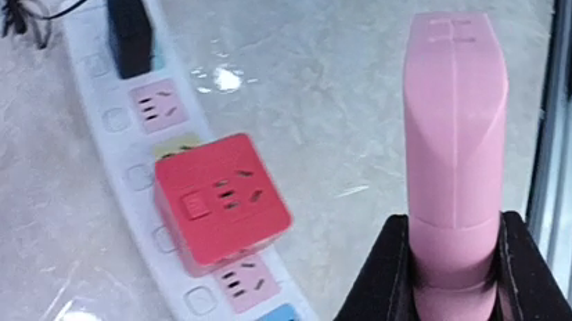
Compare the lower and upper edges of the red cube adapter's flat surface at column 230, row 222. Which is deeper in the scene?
Upper.
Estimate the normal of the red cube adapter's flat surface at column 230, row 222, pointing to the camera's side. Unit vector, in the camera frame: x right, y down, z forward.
(0.23, -0.36, -0.91)
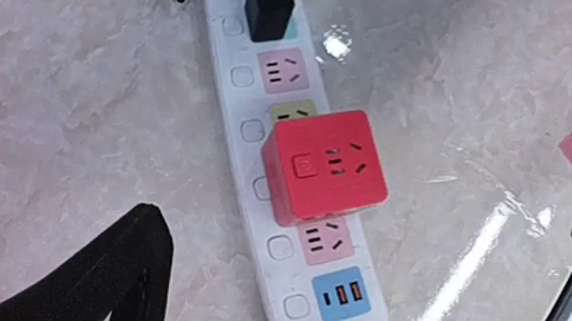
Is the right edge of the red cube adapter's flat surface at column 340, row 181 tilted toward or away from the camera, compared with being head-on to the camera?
Away.
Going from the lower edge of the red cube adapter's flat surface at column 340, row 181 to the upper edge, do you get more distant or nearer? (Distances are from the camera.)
More distant.
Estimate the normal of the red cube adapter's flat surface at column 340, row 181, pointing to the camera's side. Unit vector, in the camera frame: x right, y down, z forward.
(0.16, -0.25, -0.96)
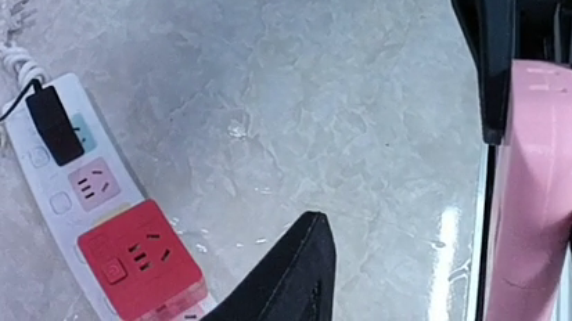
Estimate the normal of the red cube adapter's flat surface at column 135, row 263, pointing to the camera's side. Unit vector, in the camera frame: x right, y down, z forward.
(0.09, -0.45, -0.89)
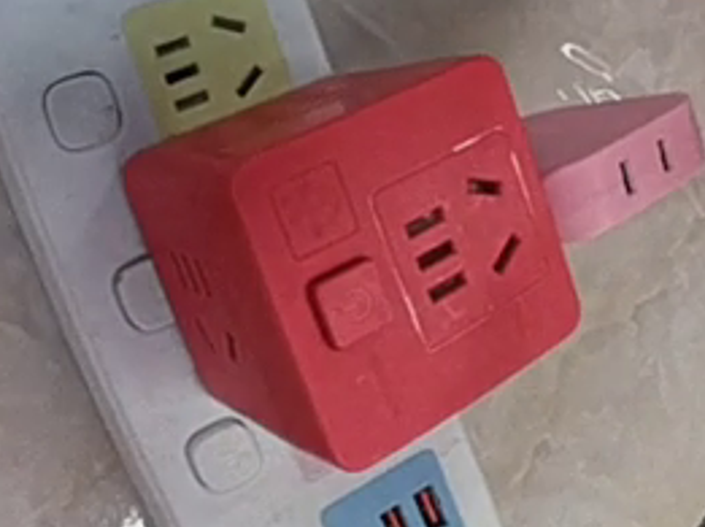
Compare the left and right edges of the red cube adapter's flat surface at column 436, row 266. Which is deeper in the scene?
Right.
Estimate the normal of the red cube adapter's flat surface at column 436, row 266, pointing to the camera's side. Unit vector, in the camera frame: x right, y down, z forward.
(0.49, 0.08, -0.87)
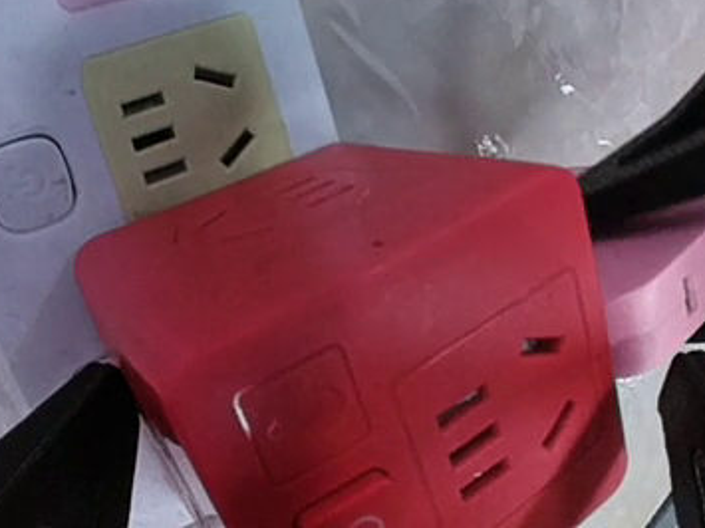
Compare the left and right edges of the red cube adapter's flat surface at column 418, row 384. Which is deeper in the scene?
Right.
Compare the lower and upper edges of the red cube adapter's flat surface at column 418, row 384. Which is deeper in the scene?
Lower.
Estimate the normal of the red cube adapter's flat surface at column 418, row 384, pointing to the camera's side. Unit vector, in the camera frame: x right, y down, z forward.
(0.48, 0.18, -0.86)
